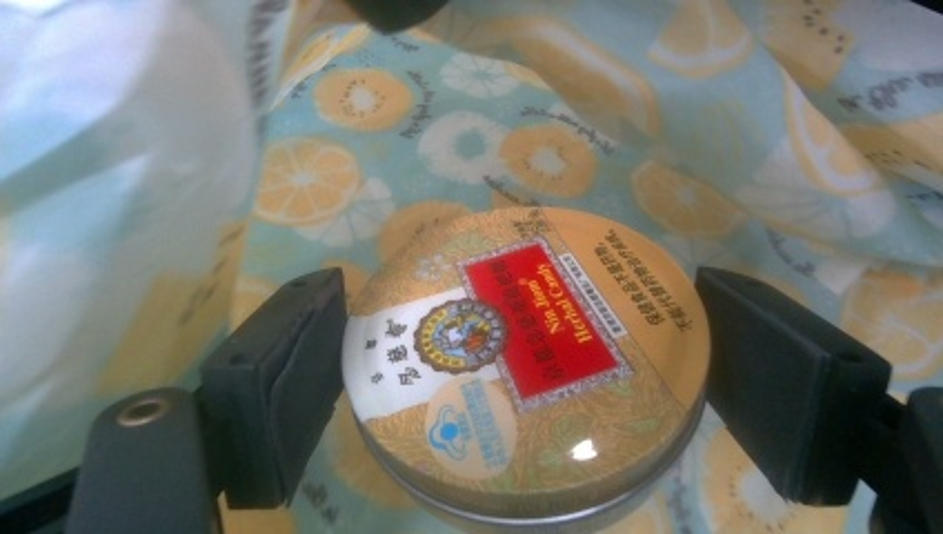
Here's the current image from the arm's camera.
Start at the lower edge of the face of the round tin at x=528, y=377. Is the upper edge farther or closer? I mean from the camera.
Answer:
farther
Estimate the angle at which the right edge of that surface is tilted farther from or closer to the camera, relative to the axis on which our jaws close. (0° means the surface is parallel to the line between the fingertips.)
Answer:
closer by 8°
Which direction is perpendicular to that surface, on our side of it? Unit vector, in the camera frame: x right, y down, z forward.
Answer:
(-0.13, -0.65, -0.75)
